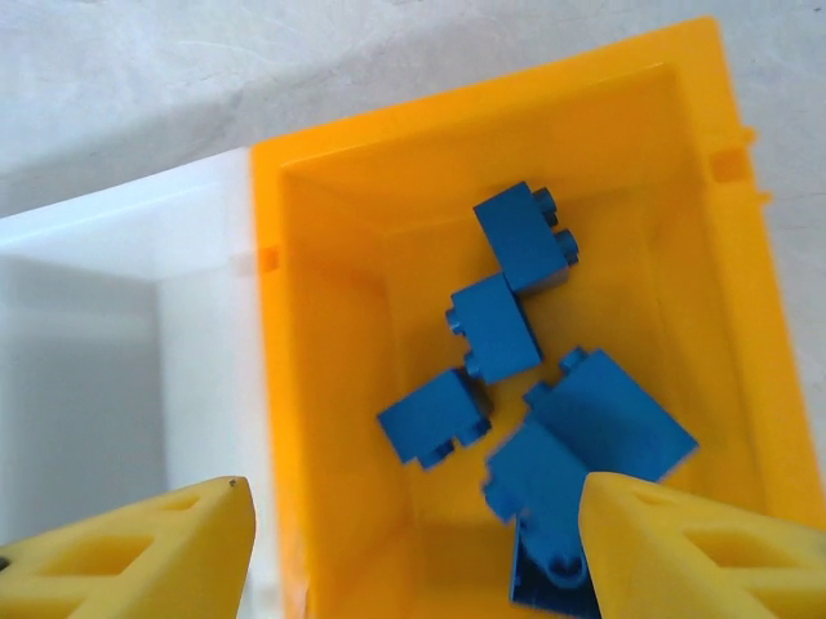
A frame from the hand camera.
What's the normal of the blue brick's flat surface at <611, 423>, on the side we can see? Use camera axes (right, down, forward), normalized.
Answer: (-0.29, -0.10, -0.95)
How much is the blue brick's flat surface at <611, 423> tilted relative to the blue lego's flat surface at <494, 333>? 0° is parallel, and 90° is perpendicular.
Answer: 3 degrees
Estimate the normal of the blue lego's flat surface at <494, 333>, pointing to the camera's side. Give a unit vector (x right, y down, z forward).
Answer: (-0.34, -0.09, -0.94)
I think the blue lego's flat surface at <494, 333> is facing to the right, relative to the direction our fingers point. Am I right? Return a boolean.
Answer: false
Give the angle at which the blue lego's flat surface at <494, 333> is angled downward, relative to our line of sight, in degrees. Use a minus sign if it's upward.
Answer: -2
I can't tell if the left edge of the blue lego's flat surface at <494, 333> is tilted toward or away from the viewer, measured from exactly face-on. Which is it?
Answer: away
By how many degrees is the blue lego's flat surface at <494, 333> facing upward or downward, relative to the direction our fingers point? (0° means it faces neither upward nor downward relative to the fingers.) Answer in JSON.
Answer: {"direction": "up", "degrees": 32}
